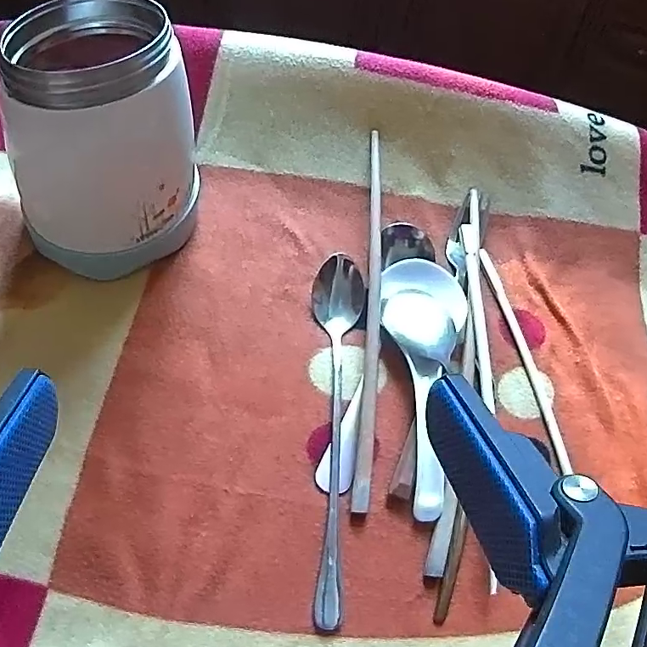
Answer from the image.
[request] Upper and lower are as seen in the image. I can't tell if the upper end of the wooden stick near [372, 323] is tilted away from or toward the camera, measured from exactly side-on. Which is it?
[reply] away
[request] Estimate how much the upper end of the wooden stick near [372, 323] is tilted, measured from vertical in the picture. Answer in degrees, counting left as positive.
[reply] -2
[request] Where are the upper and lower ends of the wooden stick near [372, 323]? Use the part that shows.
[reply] [373, 131] and [359, 515]
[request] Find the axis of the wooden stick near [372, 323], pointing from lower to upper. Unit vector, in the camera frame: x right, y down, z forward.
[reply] x=0.07, y=-0.91, z=0.41
